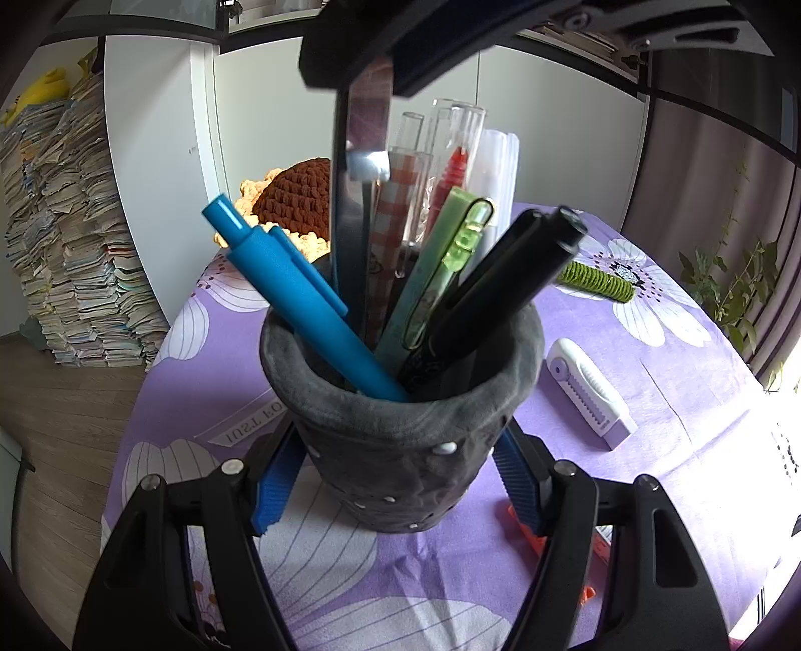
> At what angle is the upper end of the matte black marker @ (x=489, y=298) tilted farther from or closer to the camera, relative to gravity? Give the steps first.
Ends: upper (x=572, y=210); lower (x=402, y=384)
Axis, lower to upper (right, down, forward): x=0.41, y=-0.54, z=-0.74
Up: x=0.02, y=-0.75, z=-0.66
Result: Closer by 5 degrees.
